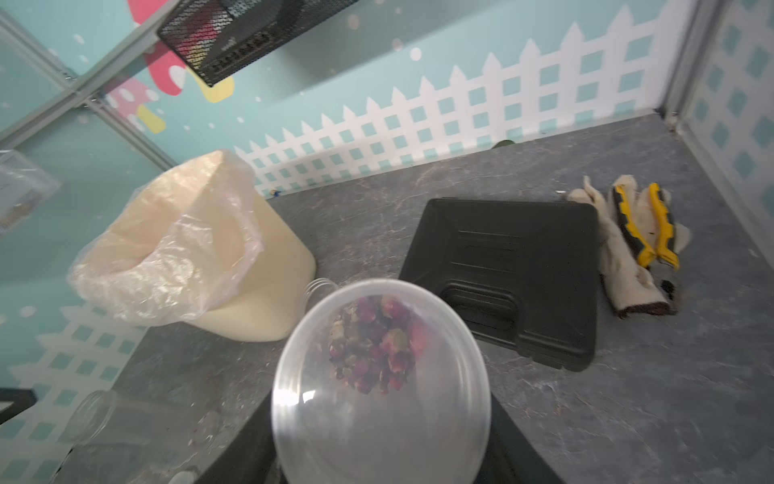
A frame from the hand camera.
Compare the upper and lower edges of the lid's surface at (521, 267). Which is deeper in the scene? Upper
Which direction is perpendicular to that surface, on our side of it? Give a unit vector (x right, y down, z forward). [-0.38, -0.56, -0.73]
